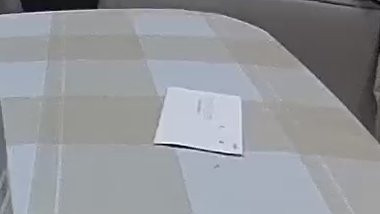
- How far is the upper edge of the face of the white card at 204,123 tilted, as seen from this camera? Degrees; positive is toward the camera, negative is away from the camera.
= -67
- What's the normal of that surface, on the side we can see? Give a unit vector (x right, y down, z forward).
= [0.06, -0.93, -0.37]
